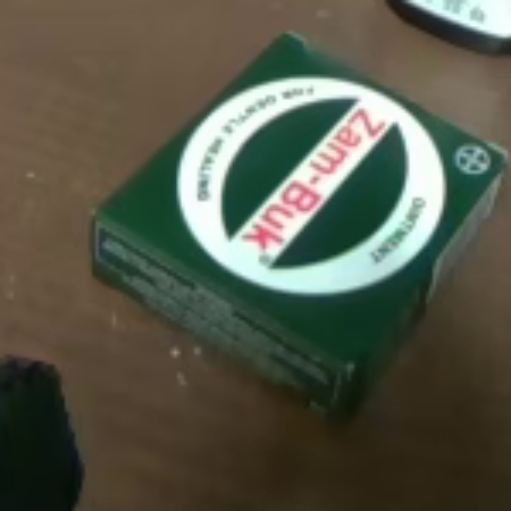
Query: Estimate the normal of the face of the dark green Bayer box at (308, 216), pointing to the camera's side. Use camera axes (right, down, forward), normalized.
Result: [0.00, -0.44, -0.90]
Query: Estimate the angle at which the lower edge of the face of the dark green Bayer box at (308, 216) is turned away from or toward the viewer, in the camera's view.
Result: Toward by 28 deg.
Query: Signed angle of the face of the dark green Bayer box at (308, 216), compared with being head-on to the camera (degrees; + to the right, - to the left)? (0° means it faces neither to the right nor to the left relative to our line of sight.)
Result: 3
